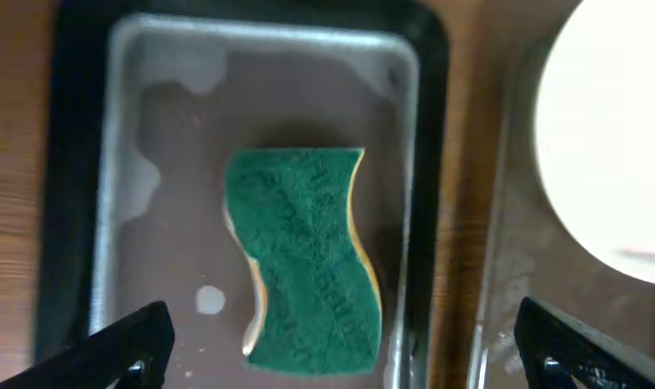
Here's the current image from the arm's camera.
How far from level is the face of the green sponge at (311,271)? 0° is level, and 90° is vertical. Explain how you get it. Normal (right, down, forward): (-0.08, -0.01, -1.00)
Up: (0.00, -0.02, -1.00)
Result: 4°
